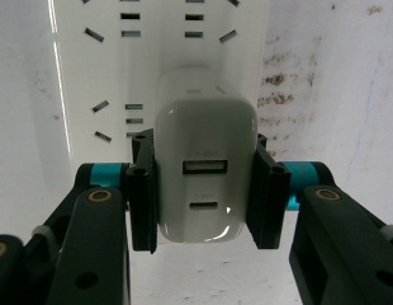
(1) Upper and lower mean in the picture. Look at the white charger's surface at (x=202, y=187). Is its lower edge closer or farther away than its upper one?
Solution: farther away
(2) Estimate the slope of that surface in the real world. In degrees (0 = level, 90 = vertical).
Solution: 3 degrees
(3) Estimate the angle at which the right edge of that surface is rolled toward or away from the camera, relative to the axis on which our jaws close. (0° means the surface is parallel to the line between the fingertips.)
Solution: 4 degrees away from the camera
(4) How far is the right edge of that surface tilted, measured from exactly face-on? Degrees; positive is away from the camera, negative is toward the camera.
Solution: 11
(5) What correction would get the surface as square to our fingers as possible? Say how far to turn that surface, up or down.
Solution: turn it 2 degrees up
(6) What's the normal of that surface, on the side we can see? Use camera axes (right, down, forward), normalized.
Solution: (0.16, 0.34, -0.93)
